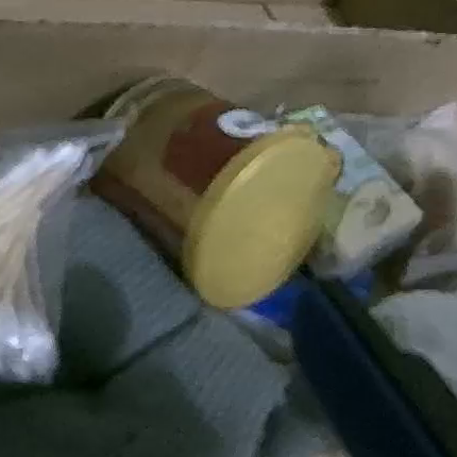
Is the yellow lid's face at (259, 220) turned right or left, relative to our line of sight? right
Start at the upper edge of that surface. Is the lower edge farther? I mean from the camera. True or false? true
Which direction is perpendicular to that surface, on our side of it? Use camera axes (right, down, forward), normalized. (0.66, 0.46, -0.59)
